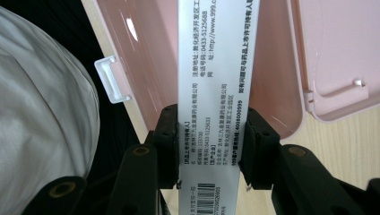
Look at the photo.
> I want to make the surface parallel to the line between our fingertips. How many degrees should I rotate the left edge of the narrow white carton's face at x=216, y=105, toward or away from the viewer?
Turn it toward the viewer by 2 degrees
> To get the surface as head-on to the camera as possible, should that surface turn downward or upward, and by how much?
Turn it upward by 15 degrees
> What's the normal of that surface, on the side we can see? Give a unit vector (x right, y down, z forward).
(-0.03, 0.28, -0.96)
